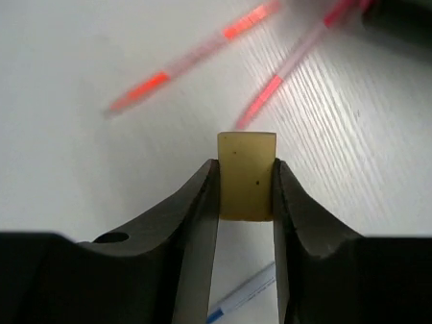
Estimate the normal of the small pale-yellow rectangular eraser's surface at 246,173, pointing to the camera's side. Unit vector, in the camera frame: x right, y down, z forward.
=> x=-0.11, y=0.04, z=-0.99
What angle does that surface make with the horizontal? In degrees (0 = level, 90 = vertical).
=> 1 degree
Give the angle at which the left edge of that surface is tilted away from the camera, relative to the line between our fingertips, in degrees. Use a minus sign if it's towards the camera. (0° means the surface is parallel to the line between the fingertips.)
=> -1
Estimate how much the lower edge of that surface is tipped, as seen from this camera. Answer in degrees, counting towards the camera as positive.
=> -4
